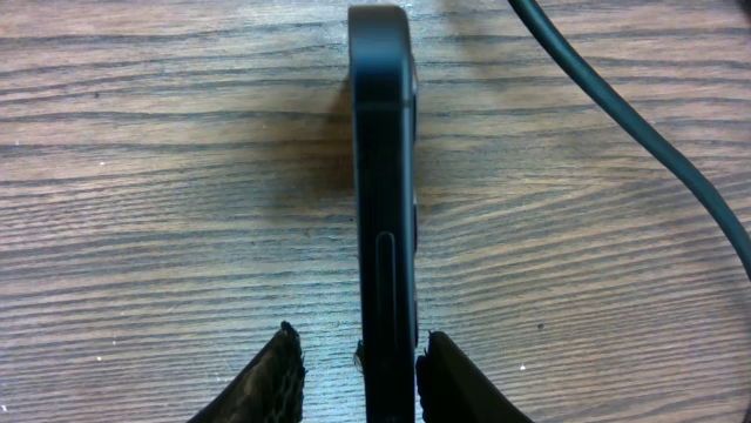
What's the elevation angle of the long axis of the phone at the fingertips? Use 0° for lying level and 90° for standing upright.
5 degrees
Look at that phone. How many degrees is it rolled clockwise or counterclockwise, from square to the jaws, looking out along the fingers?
3 degrees CCW
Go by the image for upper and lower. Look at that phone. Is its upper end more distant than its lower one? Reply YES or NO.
NO
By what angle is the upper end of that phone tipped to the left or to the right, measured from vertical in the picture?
2 degrees left
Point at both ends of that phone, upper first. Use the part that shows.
377,5 and 394,422
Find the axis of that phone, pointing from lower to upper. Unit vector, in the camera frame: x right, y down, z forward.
(-0.04, -0.98, -0.18)
